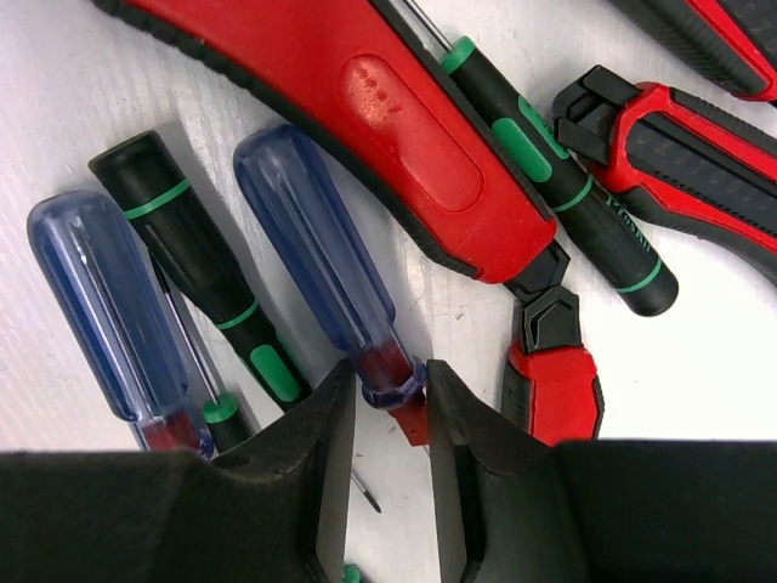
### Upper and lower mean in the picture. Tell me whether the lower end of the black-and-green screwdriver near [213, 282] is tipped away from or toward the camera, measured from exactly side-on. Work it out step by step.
Ends: lower [297, 402]; upper [117, 144]
Axis, upper to lower (right, down, forward): [0.36, 0.78, 0.51]
Result: away from the camera

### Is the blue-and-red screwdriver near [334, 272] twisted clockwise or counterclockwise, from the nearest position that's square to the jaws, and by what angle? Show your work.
Ends: upper [257, 132]; lower [407, 404]
Axis, lower to upper (right, down, forward): [-0.41, -0.81, -0.42]
Fingers: [0.00, -0.74, 0.67]
Result: counterclockwise by 25°

